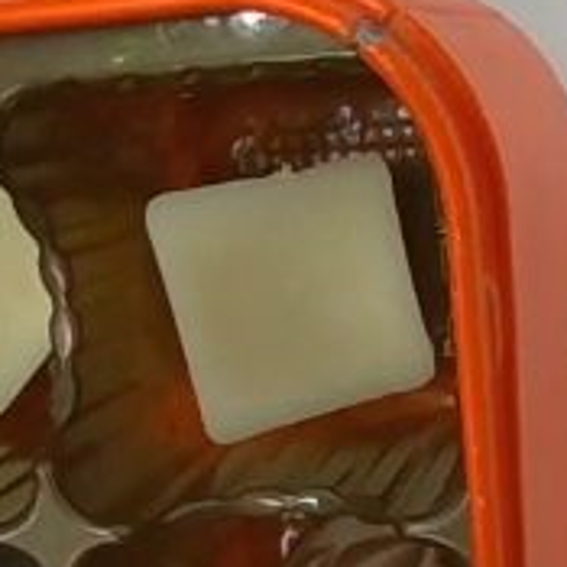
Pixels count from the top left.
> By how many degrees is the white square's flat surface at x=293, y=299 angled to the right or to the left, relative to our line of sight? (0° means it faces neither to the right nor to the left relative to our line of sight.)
Left by 9°.
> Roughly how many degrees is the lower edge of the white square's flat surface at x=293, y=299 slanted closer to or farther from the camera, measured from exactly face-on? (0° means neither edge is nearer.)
Farther by 9°.
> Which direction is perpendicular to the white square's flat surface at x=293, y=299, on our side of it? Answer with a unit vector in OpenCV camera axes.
x=-0.16, y=0.15, z=-0.98
